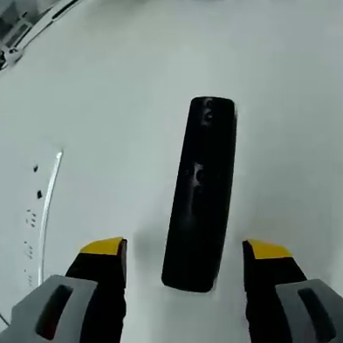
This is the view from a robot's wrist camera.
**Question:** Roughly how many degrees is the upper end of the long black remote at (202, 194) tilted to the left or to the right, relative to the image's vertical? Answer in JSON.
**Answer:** {"direction": "right", "degrees": 7}

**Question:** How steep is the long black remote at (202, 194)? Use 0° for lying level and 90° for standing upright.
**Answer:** 0°

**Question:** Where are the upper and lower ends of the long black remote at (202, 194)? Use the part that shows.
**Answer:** (212, 97) and (188, 291)

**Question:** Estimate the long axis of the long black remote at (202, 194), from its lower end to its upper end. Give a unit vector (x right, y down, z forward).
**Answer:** [0.15, -0.97, 0.18]

